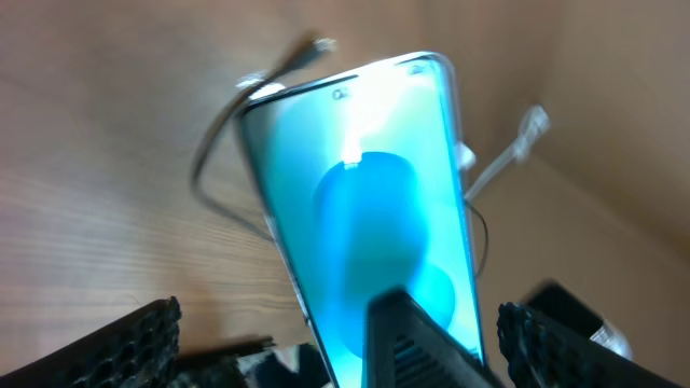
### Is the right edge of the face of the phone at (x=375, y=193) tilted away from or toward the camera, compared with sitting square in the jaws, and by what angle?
away by 7 degrees

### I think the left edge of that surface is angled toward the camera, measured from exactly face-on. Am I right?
yes

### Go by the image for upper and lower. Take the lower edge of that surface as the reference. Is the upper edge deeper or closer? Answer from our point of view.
closer

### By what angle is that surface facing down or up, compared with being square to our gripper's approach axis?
up by 6 degrees

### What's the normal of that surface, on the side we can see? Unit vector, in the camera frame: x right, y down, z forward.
(0.11, 0.34, -0.93)

